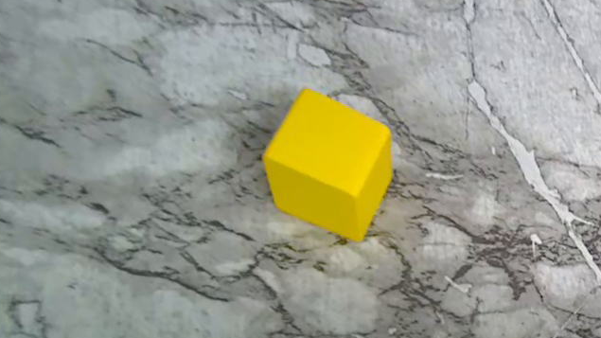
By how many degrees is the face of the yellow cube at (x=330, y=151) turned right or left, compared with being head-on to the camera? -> left by 2°
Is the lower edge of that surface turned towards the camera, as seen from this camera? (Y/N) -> Y
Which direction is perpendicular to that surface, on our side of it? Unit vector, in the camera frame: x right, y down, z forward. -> x=-0.07, y=-0.51, z=-0.86
